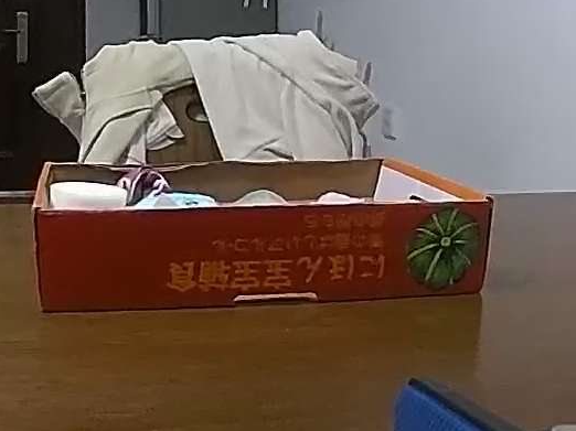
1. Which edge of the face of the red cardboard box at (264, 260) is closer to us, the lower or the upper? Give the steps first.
Normal (right, down, forward): [0.25, 0.24, -0.94]
Result: the upper edge
